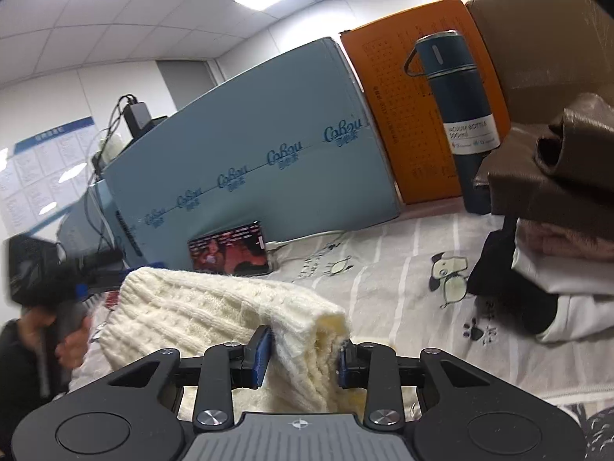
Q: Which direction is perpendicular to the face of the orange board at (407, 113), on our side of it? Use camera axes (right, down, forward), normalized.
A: [-0.44, 0.45, -0.78]
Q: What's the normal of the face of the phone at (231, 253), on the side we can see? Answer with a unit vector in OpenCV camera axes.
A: [-0.45, 0.08, -0.89]
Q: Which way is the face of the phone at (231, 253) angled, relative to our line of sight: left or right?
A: Left
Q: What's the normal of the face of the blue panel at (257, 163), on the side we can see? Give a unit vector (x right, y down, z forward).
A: [-0.16, 0.35, -0.92]
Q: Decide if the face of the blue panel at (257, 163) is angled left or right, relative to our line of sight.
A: Left
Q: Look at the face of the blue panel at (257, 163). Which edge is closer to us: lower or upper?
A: Upper
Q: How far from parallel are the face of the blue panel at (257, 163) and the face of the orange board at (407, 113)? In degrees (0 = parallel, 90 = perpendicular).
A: 19 deg
